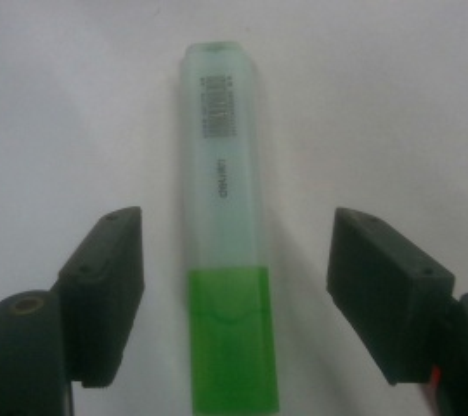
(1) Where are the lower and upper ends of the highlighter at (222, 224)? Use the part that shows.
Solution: (233, 414) and (212, 43)
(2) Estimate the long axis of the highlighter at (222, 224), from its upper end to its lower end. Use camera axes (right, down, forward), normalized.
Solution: (0.06, 0.96, -0.28)
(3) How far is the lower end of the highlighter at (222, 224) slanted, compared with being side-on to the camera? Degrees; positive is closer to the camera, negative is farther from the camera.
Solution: 17
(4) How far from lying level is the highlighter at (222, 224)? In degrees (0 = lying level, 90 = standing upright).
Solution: 1°
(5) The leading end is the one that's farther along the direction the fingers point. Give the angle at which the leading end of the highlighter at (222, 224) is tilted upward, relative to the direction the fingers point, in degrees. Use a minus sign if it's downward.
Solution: 56
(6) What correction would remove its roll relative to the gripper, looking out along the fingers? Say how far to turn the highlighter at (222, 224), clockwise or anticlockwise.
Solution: turn it 3° clockwise
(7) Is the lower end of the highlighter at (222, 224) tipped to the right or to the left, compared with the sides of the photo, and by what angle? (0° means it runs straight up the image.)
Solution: 3° to the right
